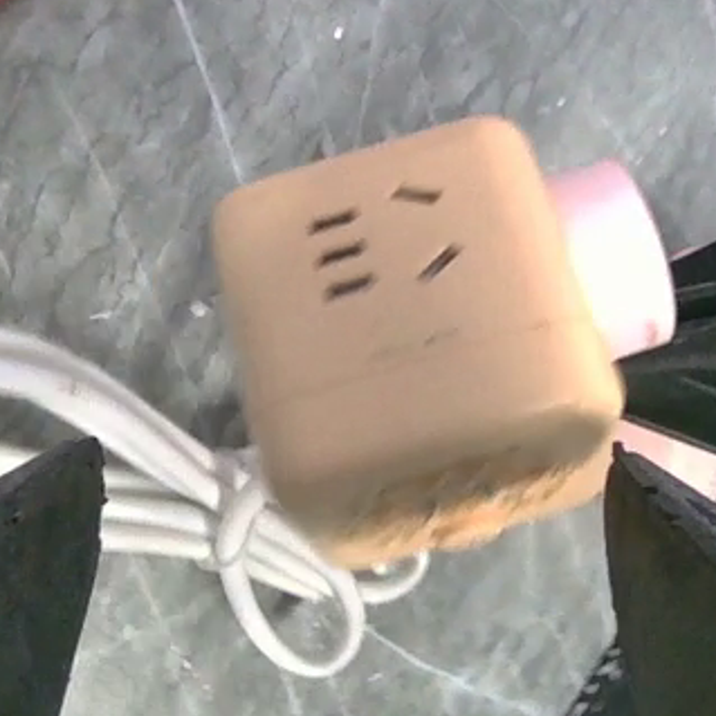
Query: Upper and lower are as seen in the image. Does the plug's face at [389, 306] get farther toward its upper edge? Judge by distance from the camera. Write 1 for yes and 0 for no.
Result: 1
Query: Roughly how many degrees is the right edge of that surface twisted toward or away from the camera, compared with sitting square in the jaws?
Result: Toward by 7°
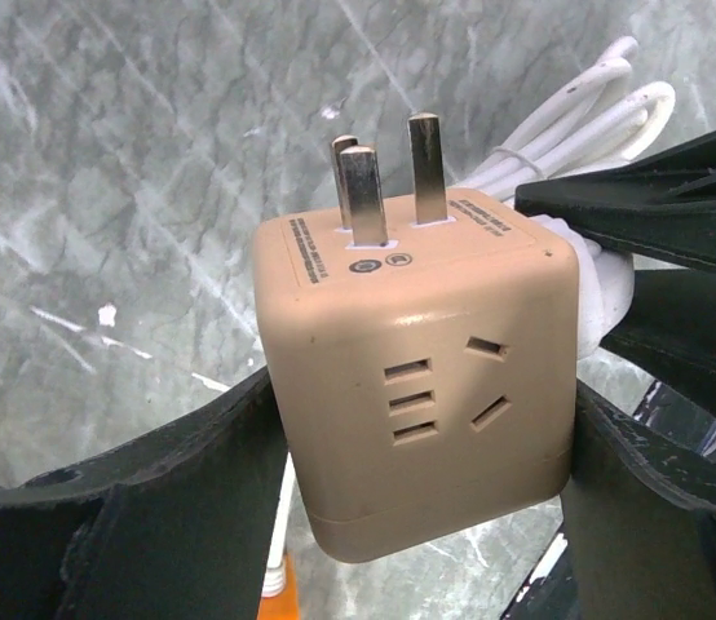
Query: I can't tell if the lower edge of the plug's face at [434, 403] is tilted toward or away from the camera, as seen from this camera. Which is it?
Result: Away
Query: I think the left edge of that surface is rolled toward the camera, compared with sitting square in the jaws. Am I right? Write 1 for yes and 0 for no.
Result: 1
